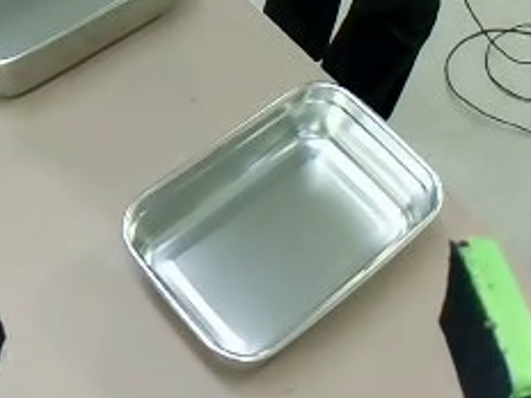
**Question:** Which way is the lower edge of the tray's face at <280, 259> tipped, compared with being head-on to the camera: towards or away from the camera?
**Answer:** towards the camera

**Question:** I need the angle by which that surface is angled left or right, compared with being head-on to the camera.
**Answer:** right by 7 degrees

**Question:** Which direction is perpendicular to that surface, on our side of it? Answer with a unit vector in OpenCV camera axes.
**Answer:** [0.10, -0.45, -0.89]

